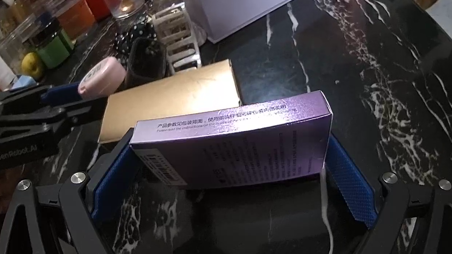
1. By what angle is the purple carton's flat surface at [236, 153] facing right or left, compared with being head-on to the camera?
Right by 4°
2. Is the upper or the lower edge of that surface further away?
Lower
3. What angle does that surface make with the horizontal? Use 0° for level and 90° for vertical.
83°
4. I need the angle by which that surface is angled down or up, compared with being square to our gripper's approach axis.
Down by 18°
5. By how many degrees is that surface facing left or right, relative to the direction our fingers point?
Right by 2°
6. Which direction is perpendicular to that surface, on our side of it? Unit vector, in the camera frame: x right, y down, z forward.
(0.00, 0.75, -0.66)
